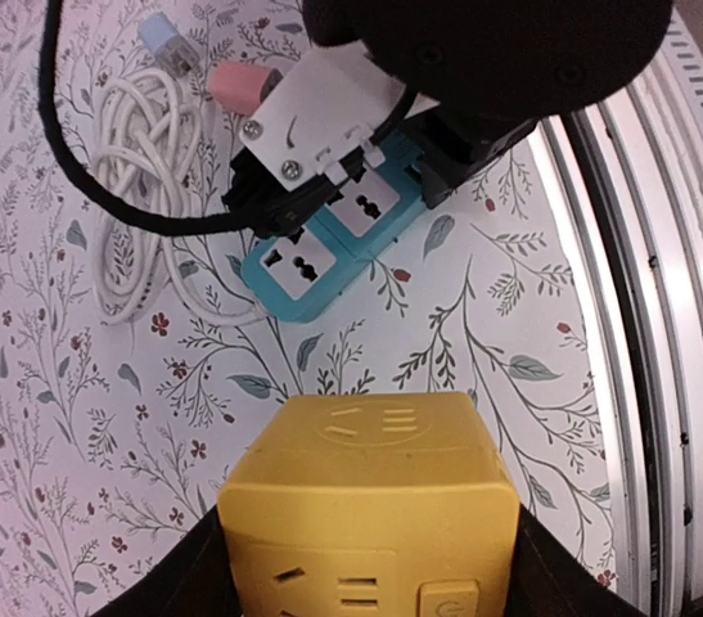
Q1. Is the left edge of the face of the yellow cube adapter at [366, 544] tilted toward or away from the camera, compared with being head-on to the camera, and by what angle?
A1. 4 degrees away.

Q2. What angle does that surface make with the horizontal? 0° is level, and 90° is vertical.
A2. 9 degrees.

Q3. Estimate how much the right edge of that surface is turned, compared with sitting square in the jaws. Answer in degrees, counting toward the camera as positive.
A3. 3

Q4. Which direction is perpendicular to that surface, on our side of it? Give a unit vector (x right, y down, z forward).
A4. x=-0.09, y=0.06, z=-0.99

